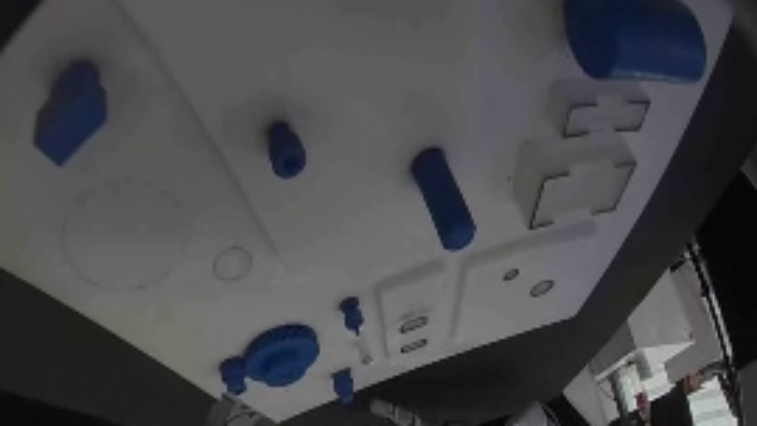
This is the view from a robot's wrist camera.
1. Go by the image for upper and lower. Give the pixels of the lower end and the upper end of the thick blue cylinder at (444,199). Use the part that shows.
(463,246) and (423,152)
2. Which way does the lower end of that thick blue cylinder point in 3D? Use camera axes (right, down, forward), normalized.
x=0.35, y=0.77, z=-0.53
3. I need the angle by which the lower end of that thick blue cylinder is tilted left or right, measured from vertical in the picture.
23° right.
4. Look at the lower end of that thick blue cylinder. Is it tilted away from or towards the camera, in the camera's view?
Towards.
